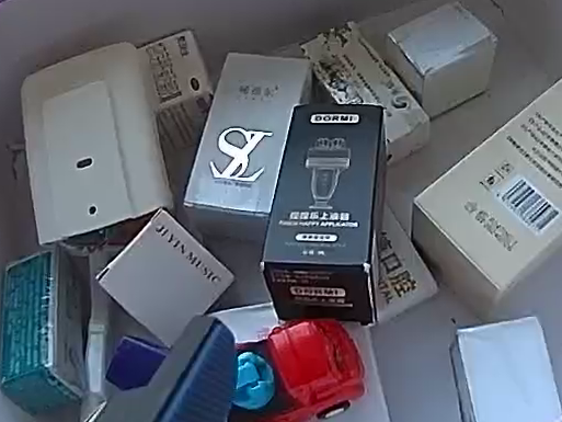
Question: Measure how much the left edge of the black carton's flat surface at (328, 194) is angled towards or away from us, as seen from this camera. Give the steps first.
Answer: Normal (right, down, forward): x=-0.19, y=-0.64, z=-0.75
Result: 10 degrees away from us

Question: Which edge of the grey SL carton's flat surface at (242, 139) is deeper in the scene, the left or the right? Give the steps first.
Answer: Normal (right, down, forward): x=-0.15, y=-0.41, z=-0.90
Result: the left edge

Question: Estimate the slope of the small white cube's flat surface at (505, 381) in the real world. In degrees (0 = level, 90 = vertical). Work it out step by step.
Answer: Normal (right, down, forward): x=-0.16, y=-0.40, z=-0.90
Up: x=-0.15, y=-0.42, z=-0.90
Result: 1 degree

